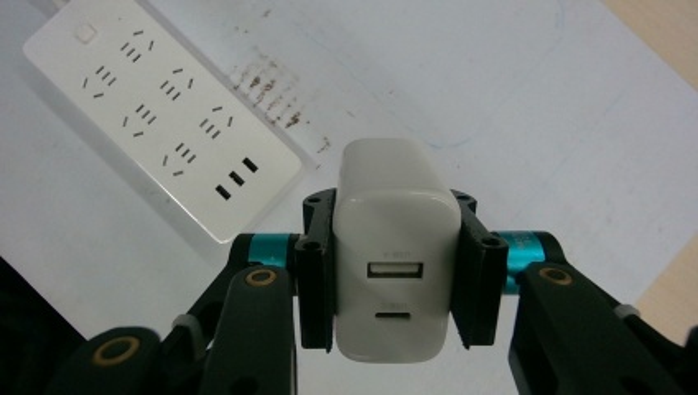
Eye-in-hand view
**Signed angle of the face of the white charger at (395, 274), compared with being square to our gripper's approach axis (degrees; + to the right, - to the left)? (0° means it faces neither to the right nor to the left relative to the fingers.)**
1

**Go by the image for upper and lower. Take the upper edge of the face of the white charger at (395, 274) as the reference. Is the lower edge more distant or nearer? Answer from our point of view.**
more distant

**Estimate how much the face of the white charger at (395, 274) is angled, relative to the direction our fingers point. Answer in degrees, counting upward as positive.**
-1

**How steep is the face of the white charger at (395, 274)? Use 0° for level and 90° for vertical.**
22°

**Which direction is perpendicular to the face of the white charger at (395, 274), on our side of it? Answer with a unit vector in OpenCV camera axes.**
x=0.03, y=0.32, z=-0.95

